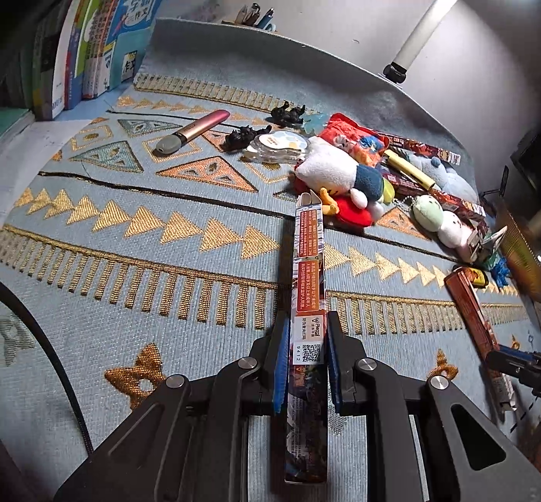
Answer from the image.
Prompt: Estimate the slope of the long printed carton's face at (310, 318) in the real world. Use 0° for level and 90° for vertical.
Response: 28°.

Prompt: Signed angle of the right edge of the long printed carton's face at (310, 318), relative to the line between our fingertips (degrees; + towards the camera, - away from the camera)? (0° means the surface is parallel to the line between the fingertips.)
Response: 7

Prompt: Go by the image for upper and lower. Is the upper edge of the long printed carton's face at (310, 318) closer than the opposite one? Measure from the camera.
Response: No.

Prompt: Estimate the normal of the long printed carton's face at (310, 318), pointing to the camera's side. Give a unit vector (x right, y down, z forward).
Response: [-0.22, -0.60, -0.77]

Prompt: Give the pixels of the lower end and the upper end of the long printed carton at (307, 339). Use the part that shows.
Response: (305, 483) and (309, 191)

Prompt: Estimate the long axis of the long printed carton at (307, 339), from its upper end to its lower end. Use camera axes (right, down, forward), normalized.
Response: [-0.10, 0.79, -0.60]

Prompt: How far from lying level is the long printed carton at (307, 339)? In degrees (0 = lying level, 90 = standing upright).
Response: 1°.

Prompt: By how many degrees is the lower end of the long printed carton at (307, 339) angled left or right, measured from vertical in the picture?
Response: 1° left.

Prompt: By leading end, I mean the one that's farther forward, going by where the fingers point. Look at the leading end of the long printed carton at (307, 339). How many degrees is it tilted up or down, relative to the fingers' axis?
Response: 39° up.

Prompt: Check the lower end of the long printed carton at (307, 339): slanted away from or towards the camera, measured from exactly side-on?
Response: Towards.

